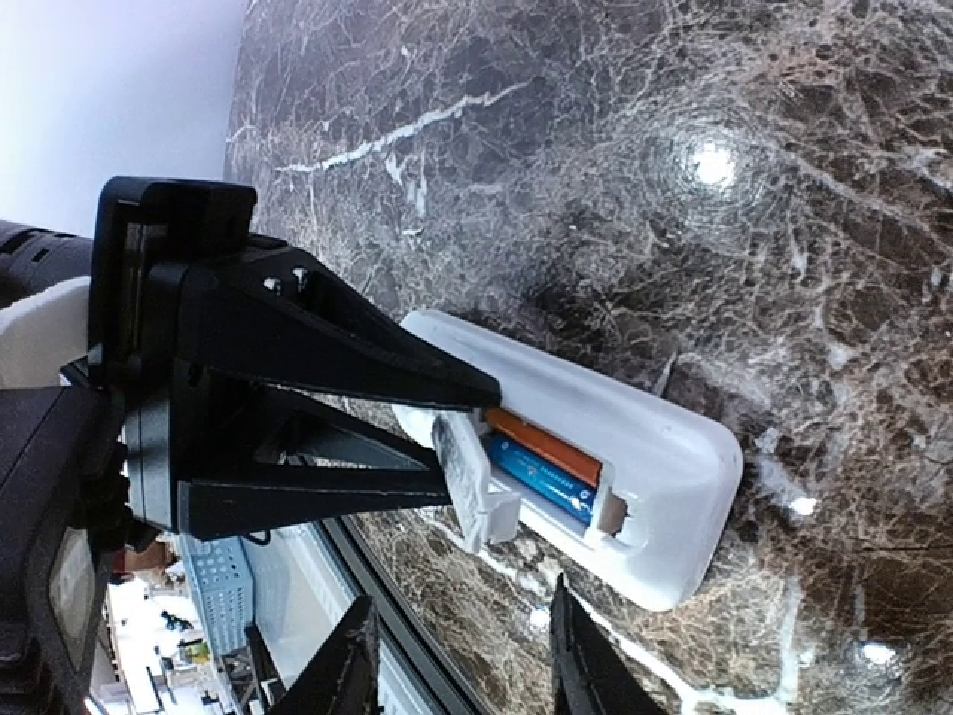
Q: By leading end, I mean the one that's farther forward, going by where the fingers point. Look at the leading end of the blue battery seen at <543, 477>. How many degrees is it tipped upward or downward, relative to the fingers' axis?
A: 4° downward.
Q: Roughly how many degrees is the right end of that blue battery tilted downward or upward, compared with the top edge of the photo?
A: 32° downward.
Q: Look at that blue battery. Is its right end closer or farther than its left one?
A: Closer.
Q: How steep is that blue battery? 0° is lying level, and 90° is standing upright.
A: 0°.
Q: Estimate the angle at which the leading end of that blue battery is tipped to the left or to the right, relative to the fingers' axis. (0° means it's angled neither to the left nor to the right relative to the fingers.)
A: 37° to the left.
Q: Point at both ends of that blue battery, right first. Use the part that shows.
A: <597, 510> and <490, 443>
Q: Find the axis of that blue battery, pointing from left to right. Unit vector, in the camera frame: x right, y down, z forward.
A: (0.61, 0.29, -0.74)
